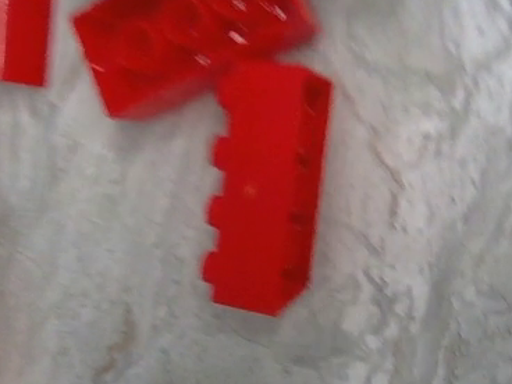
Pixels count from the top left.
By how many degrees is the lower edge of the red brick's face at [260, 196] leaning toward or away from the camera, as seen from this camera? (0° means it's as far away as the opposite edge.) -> 4 degrees away
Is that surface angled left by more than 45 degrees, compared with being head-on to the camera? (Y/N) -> N
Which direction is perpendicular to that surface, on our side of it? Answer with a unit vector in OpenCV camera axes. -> x=-0.36, y=0.06, z=-0.93
